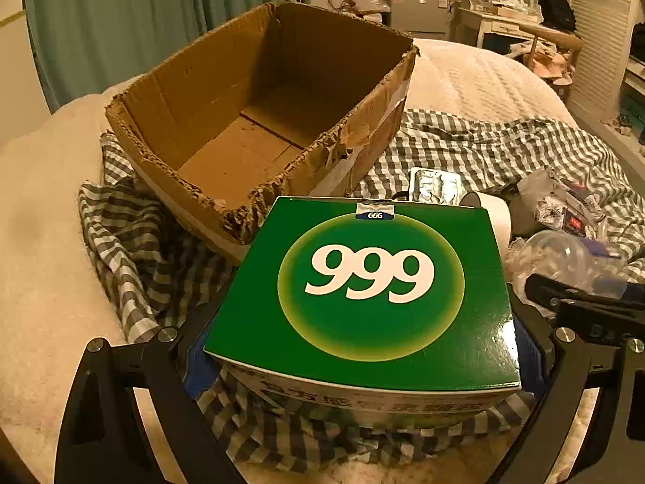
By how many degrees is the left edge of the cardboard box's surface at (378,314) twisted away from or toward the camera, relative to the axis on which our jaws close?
3 degrees away from the camera
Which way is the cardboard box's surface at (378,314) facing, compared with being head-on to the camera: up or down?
Up
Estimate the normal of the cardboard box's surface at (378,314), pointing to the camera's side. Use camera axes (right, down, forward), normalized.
x=-0.15, y=-0.67, z=-0.73
